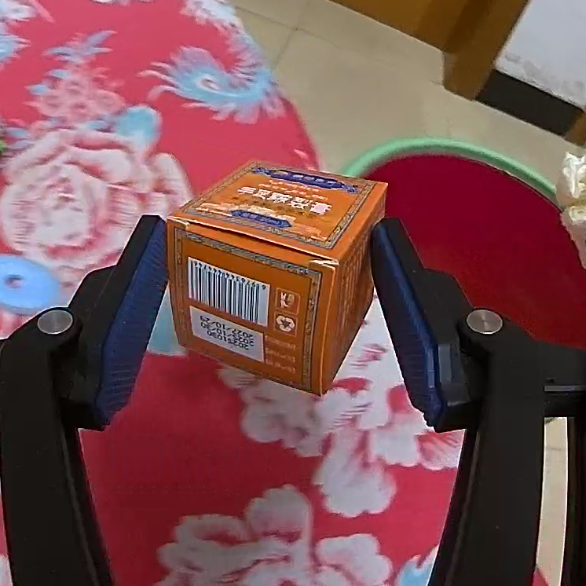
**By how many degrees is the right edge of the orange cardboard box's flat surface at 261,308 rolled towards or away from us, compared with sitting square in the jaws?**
towards us by 23°

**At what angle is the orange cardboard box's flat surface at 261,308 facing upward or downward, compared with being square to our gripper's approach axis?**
upward by 3°

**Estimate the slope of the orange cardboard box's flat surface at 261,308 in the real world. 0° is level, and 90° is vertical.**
69°

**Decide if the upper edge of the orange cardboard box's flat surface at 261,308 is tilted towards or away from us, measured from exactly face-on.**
towards us

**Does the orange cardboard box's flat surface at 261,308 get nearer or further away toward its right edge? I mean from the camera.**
nearer

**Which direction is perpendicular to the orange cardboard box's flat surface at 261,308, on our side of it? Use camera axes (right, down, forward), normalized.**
x=-0.35, y=0.53, z=-0.77

